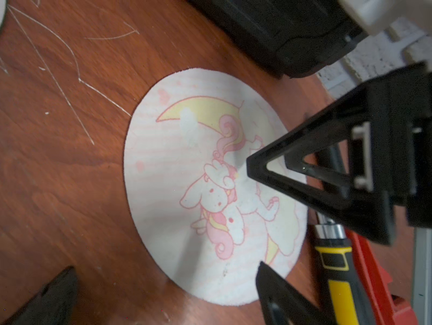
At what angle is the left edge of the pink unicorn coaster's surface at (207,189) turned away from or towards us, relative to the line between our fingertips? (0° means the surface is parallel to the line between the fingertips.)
towards by 22°
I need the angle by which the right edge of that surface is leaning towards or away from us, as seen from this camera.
away by 34°
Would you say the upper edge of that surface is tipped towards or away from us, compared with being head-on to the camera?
away
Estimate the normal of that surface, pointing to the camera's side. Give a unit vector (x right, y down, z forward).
[0.58, -0.25, -0.77]
